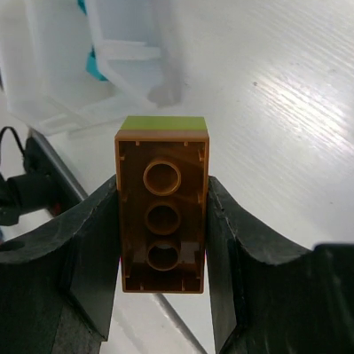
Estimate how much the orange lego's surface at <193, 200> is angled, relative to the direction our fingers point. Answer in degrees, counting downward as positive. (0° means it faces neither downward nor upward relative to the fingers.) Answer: -35
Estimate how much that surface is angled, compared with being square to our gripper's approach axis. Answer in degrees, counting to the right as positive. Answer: -1
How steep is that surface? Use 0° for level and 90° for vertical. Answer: 43 deg
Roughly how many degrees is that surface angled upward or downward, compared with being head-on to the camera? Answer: Downward by 25 deg
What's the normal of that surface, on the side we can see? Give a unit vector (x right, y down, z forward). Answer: [-0.02, 0.36, -0.93]
